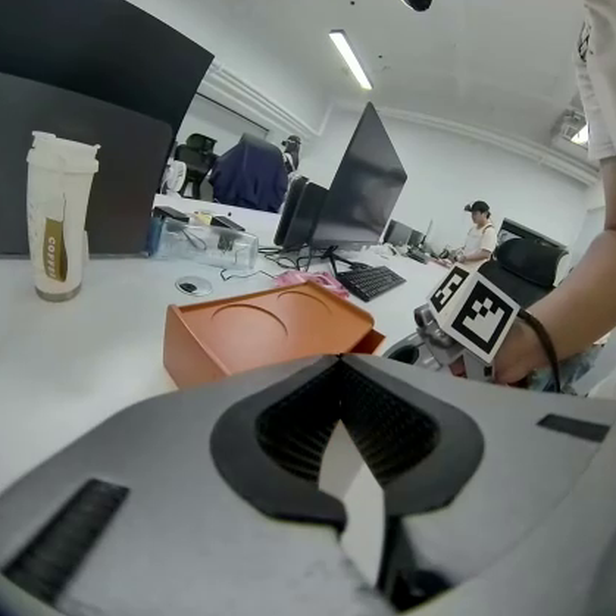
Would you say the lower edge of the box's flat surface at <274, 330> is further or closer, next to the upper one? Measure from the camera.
closer
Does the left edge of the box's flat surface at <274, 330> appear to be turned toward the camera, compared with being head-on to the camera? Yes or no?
yes
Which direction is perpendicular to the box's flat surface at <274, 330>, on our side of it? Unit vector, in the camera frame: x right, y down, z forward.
[0.33, -0.81, -0.48]
